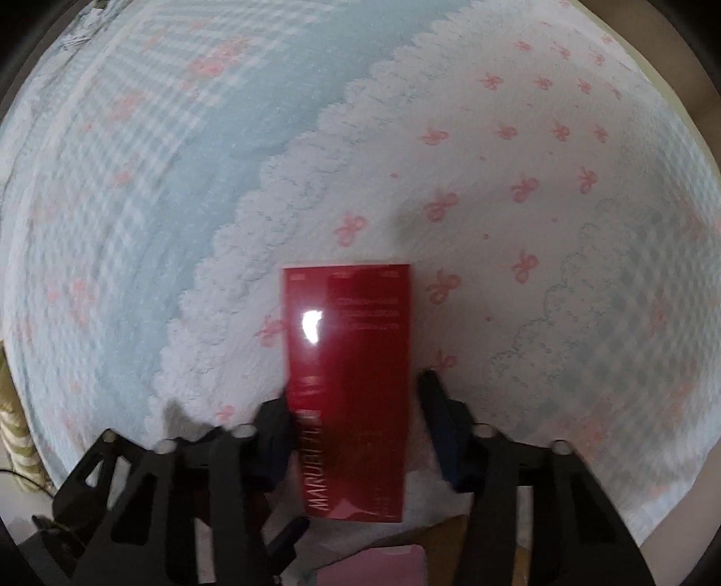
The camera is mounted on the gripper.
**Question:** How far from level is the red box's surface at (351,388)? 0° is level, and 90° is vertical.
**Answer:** 3 degrees

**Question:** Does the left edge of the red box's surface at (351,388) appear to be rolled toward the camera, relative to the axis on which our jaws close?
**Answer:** no

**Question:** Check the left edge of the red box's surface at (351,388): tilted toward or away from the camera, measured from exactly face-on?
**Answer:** away

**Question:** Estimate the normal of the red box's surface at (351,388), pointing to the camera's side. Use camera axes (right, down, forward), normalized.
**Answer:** [-0.17, 0.02, -0.98]

